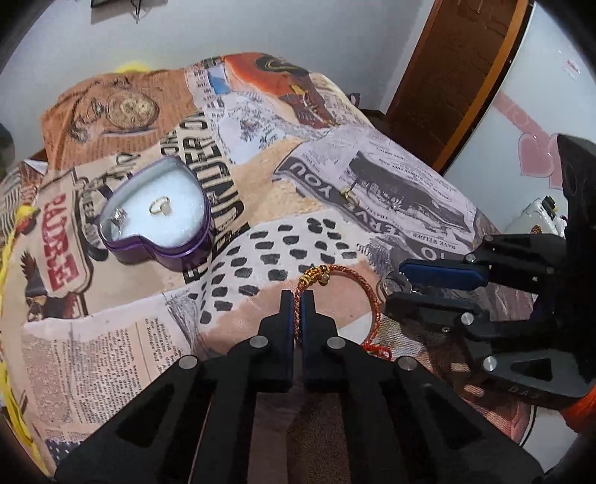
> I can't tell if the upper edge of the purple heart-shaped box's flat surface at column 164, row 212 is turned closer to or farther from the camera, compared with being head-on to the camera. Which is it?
Farther from the camera
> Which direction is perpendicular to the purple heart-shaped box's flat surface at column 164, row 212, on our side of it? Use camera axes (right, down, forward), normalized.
(0.15, -0.51, -0.85)
